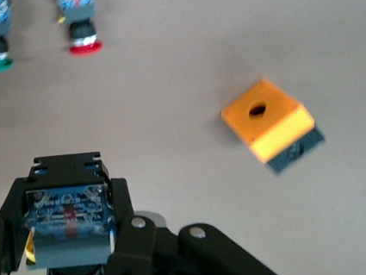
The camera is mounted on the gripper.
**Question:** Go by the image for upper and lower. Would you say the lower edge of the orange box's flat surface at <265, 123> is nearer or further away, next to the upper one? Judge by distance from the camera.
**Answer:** nearer

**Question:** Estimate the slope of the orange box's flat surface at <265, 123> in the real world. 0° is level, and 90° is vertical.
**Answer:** 90 deg

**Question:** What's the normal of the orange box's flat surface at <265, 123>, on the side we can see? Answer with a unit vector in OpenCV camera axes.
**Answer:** (-0.55, -0.54, -0.64)

